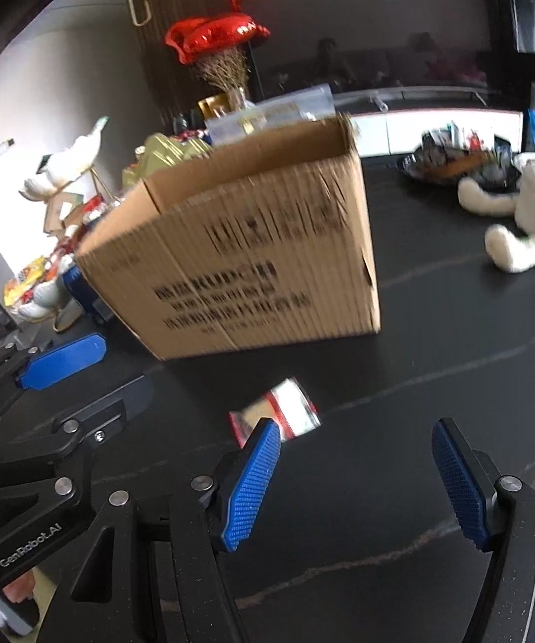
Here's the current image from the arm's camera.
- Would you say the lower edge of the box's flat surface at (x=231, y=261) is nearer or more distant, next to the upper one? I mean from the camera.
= More distant.
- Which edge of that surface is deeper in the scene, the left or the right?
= Left.
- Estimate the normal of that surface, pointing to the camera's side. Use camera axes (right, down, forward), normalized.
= (-0.14, 0.77, -0.63)
